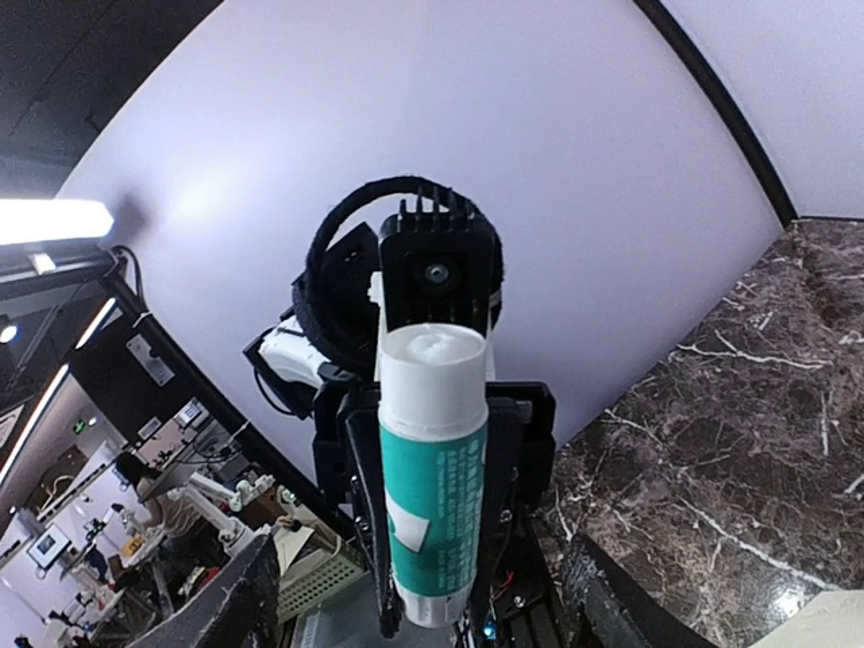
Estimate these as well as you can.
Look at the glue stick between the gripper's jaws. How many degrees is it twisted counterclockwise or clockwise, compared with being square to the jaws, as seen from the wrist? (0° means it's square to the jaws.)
CCW by 1 degree
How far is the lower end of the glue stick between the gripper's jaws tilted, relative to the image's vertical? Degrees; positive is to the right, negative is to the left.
0
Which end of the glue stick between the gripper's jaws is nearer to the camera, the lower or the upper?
upper
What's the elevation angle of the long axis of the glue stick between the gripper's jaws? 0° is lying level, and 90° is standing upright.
50 degrees
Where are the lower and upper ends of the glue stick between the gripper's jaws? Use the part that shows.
(433,627) and (431,324)
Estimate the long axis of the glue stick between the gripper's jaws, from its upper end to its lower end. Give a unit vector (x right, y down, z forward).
x=0.01, y=0.95, z=0.31
